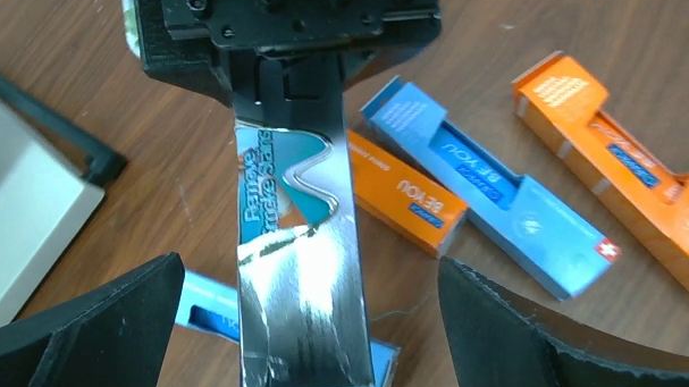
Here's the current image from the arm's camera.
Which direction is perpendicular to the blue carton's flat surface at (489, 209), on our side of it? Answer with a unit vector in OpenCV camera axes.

(-0.23, -0.28, -0.93)

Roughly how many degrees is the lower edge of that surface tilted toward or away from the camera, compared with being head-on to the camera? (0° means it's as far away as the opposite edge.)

toward by 14 degrees

